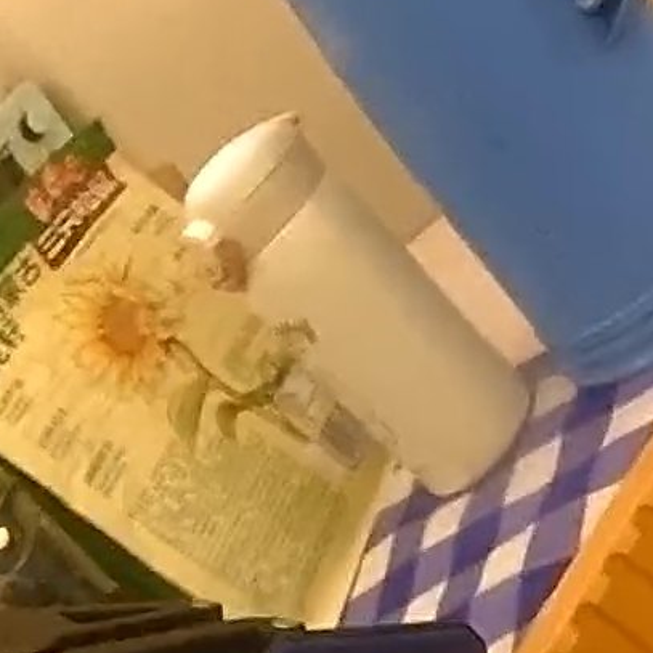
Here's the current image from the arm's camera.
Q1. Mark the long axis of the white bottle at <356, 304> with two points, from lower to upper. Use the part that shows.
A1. <497, 460> and <225, 142>

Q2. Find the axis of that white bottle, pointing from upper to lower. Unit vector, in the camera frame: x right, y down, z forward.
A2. [0.68, 0.69, 0.23]

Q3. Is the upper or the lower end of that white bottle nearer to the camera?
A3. Upper

